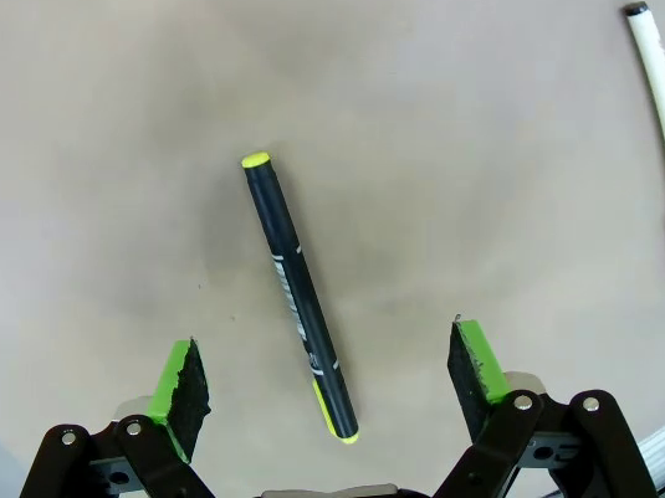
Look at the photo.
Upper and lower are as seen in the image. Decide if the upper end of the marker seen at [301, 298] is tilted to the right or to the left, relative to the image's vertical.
To the left.
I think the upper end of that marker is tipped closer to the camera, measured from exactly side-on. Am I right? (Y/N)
Y
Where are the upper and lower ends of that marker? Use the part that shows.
[255, 153] and [350, 443]
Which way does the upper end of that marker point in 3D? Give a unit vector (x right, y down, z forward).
[-0.25, -0.88, -0.40]
